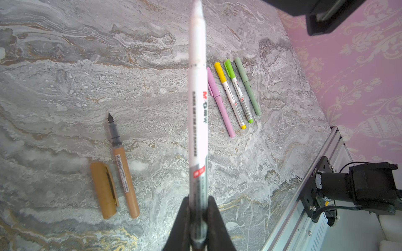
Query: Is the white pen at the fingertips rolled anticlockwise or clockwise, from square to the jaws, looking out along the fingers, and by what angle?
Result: 0°
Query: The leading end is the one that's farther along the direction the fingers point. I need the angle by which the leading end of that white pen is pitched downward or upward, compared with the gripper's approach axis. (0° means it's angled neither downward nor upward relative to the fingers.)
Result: upward by 69°
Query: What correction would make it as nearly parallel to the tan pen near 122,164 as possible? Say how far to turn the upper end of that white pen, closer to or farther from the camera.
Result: turn it farther from the camera by 12°
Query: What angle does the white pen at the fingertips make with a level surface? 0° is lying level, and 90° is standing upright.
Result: 19°
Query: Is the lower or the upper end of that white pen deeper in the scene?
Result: the lower end
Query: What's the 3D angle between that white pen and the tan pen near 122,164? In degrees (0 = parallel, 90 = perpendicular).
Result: 22°
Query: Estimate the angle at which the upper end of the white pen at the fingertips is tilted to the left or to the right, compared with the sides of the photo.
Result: 0°
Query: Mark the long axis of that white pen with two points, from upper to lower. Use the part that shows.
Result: 196,0 and 198,249
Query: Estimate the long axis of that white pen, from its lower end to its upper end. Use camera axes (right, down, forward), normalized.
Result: (0.00, -0.99, -0.12)
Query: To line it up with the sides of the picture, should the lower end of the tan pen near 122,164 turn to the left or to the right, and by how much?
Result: turn it to the left by 15°
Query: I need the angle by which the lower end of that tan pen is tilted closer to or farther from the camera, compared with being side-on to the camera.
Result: 0°
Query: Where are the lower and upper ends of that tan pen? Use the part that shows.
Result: 136,217 and 109,113
